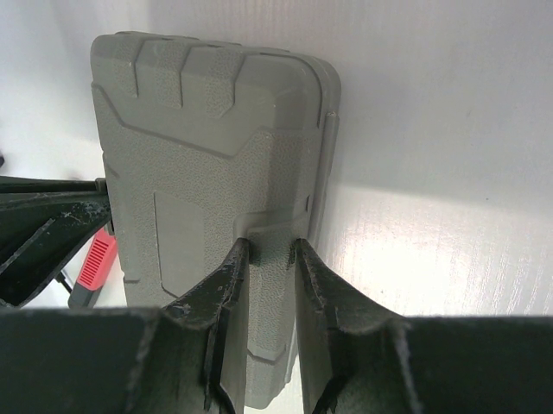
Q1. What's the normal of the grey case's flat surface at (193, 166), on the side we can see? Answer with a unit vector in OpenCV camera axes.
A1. (-0.49, 0.38, -0.79)

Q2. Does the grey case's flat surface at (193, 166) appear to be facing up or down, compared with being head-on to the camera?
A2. down

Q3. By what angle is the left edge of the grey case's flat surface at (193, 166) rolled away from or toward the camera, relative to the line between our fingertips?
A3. away by 29°

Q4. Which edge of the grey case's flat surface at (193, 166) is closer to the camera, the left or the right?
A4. right

